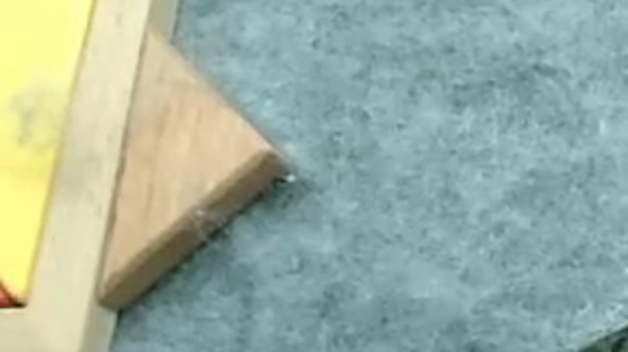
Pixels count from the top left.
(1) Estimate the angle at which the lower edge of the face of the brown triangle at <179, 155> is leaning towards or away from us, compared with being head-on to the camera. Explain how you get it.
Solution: Normal (right, down, forward): [-0.35, -0.35, -0.87]
Result: 24° towards
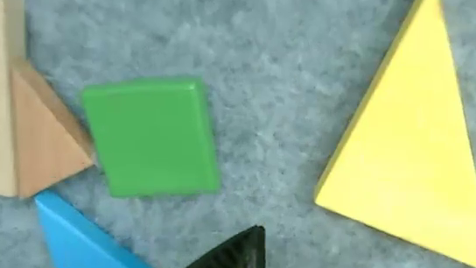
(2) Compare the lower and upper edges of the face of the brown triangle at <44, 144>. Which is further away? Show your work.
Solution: Normal (right, down, forward): [-0.20, 0.40, -0.89]
Result: lower
